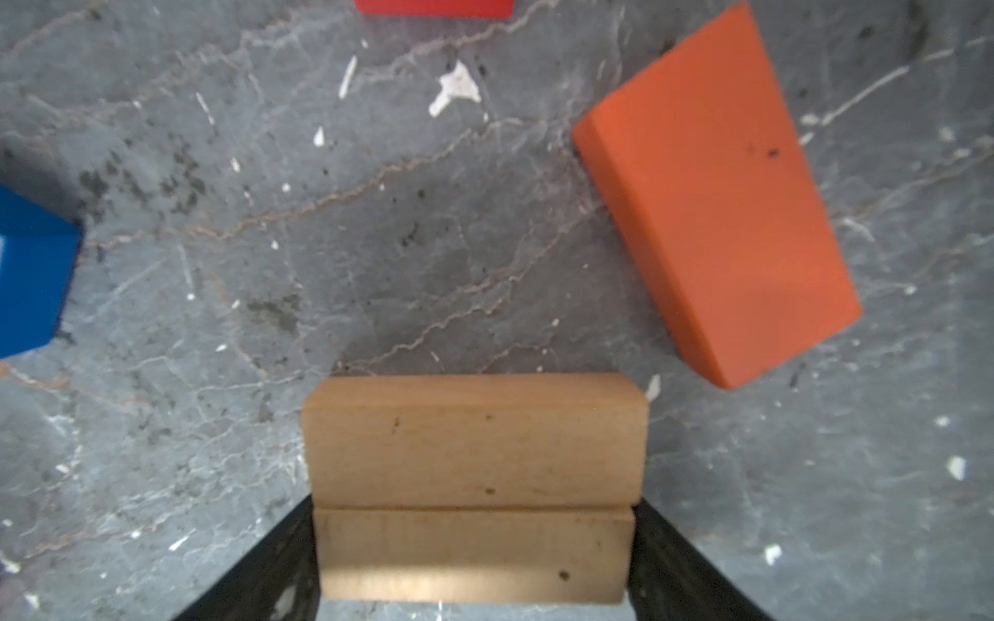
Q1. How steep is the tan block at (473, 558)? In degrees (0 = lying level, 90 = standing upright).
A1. 0°

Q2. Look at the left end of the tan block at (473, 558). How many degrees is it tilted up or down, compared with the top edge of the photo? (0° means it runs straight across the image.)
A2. 0°

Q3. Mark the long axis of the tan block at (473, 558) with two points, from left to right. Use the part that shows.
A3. (303, 560) and (642, 557)

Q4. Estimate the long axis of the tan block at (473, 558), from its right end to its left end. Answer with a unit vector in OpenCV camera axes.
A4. (-1.00, 0.02, -0.04)

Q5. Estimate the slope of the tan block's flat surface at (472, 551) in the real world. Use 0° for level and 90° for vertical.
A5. 2°

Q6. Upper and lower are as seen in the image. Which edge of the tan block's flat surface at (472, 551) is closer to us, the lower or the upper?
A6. The upper edge

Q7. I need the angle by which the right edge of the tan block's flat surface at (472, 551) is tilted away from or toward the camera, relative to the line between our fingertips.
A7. Toward the camera by 2°

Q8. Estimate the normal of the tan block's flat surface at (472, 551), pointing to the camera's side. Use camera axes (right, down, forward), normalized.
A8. (0.04, 0.20, -0.98)

